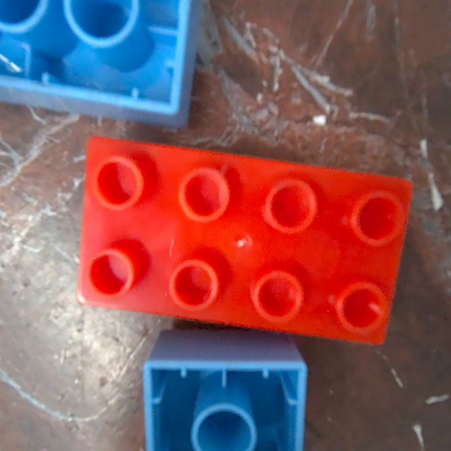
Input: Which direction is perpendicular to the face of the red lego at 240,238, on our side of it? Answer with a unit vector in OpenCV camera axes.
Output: (0.01, 0.06, -1.00)
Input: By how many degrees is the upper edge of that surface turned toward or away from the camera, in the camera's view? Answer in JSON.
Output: {"direction": "toward", "degrees": 5}
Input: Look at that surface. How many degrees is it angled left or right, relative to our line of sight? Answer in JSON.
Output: {"direction": "right", "degrees": 3}
